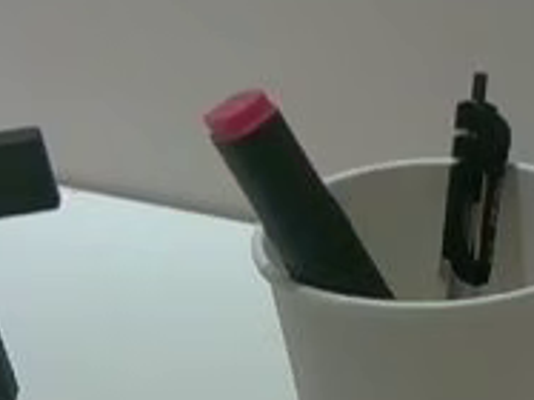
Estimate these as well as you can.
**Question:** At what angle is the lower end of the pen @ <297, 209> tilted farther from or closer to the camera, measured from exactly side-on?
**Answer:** 27 deg farther

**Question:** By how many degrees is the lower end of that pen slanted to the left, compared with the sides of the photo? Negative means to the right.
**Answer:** -35

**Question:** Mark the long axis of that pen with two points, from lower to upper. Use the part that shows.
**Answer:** <370, 312> and <222, 102>

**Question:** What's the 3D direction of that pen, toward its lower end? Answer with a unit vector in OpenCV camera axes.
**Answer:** (0.51, 0.74, 0.43)

